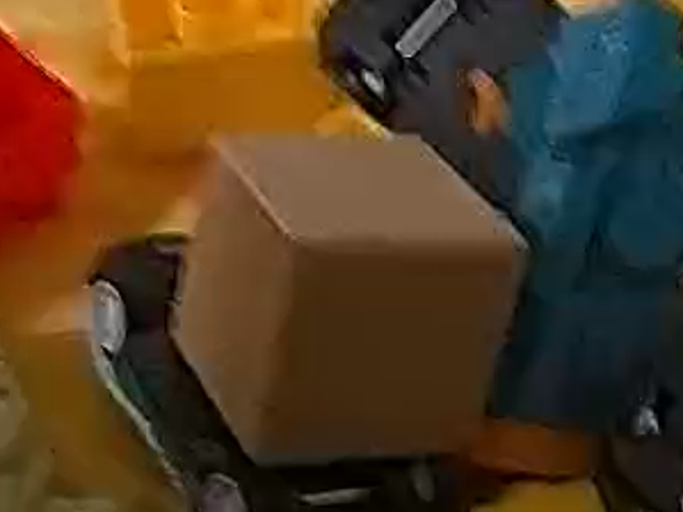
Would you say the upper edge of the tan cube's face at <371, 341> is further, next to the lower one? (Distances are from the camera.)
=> No
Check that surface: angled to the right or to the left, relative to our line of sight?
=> To the right
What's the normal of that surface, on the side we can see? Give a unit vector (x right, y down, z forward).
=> [0.33, 0.42, -0.85]
